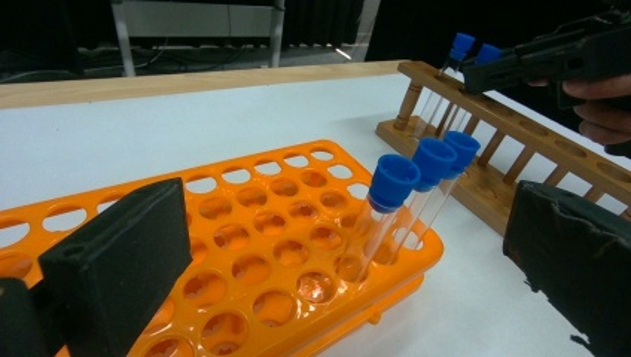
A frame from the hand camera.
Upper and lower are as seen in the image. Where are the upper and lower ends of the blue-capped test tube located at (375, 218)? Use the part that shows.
(404, 157) and (345, 279)

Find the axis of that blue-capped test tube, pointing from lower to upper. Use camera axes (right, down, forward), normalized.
(0.19, -0.73, -0.66)

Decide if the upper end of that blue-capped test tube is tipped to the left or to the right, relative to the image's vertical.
Right.

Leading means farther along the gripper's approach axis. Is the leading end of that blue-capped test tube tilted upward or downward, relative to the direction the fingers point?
Down.

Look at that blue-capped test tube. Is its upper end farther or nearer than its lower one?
Nearer.

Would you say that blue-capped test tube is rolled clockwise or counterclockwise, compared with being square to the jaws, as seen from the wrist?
CW.

